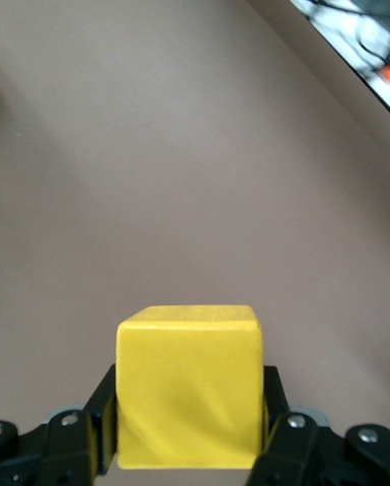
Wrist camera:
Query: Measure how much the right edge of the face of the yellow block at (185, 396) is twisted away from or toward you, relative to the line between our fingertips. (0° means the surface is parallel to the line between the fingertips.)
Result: 2° toward.
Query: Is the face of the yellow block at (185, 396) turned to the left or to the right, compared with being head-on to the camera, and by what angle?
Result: 7° left.
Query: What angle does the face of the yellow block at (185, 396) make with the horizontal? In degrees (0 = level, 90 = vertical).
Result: 7°.
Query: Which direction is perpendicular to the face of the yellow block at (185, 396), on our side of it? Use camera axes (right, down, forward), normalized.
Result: x=-0.10, y=-0.07, z=-0.99
